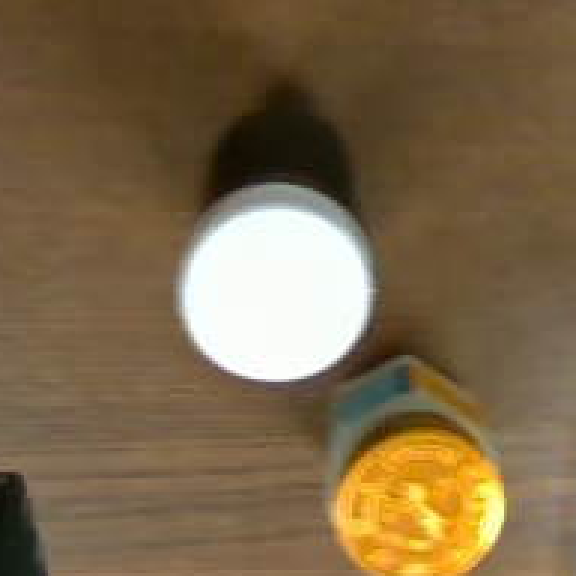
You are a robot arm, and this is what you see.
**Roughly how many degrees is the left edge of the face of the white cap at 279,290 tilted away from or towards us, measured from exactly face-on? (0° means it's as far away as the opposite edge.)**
0 degrees

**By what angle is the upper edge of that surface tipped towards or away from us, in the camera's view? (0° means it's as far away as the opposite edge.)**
21 degrees towards us

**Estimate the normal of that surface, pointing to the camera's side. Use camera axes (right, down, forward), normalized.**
(0.00, 0.36, -0.93)

